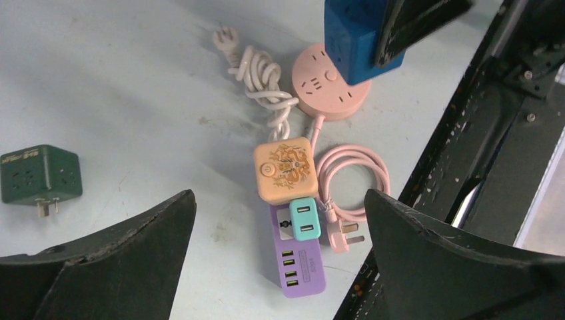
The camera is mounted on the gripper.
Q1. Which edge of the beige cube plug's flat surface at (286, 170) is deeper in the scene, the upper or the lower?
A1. upper

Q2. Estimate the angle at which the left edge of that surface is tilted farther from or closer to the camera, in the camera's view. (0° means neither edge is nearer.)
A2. farther by 4°

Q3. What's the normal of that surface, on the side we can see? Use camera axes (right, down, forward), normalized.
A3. (-0.09, -0.24, -0.97)

